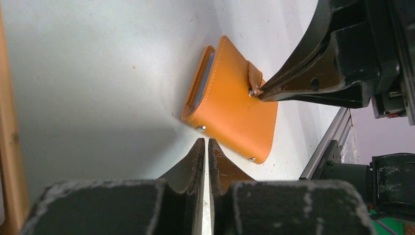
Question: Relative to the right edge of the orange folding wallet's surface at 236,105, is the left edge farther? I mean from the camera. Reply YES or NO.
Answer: NO

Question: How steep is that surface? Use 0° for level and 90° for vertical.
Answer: 2°.

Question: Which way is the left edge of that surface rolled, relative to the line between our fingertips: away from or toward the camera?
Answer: Toward the camera.

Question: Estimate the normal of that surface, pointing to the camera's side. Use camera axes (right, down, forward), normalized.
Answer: (0.69, -0.07, -0.72)

